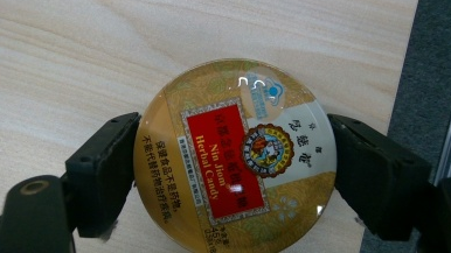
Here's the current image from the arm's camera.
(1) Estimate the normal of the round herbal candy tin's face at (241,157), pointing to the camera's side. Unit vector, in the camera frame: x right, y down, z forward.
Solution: [0.07, 0.02, -1.00]
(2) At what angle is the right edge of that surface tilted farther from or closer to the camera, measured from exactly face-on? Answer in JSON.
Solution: {"direction": "farther", "degrees": 7}
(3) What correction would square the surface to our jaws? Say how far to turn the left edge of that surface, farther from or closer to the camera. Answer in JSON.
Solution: {"turn": "none", "degrees": 0}
